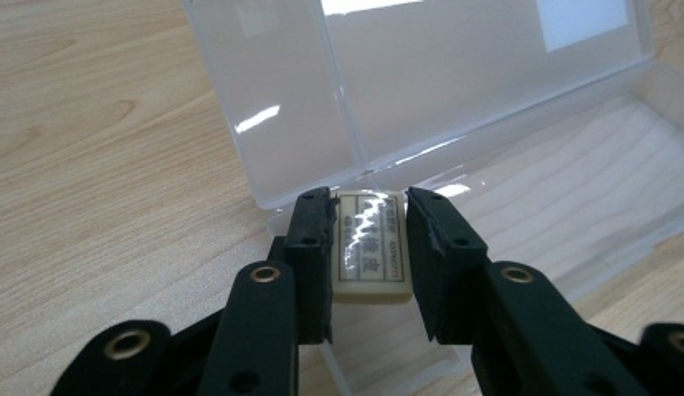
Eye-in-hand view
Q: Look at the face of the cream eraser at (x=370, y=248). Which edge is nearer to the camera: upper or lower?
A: the lower edge
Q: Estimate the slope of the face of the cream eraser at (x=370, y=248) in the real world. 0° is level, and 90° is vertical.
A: 4°
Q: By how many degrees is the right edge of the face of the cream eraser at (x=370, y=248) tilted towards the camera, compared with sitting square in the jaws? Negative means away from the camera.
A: -2
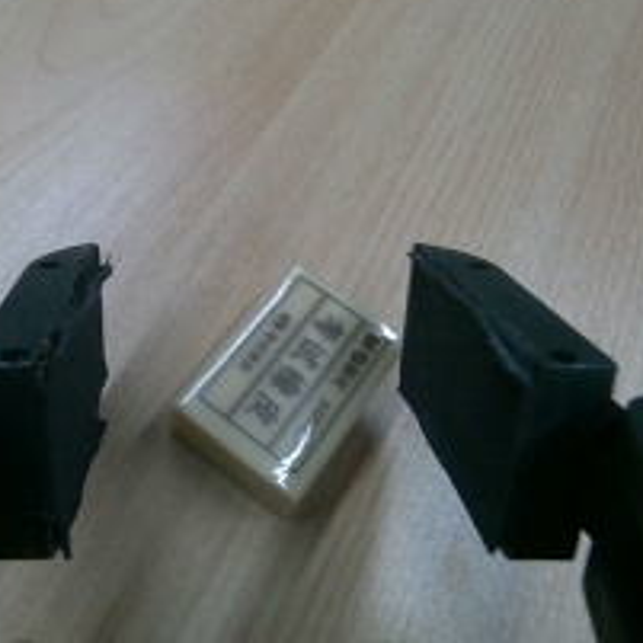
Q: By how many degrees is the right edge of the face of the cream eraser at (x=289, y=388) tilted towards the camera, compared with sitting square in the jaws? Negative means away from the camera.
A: -5
